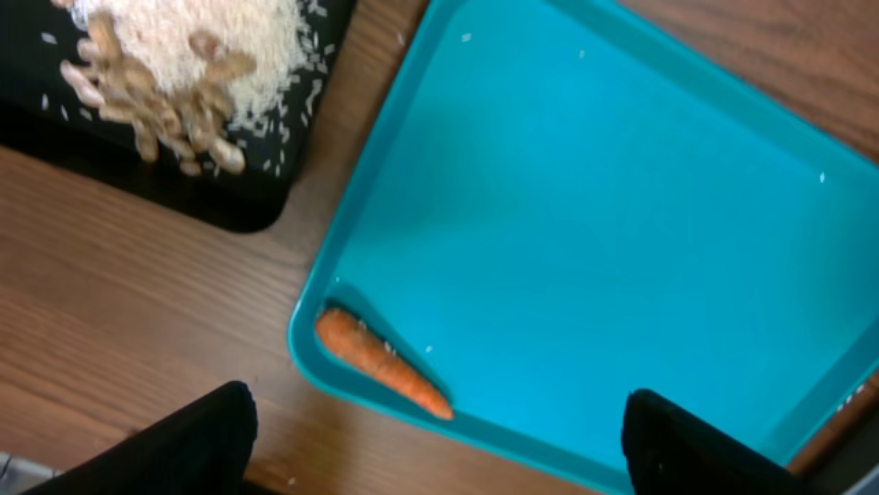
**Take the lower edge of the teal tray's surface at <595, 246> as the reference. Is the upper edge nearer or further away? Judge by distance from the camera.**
nearer

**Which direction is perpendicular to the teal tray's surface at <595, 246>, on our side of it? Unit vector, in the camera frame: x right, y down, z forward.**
x=0.05, y=0.34, z=-0.94

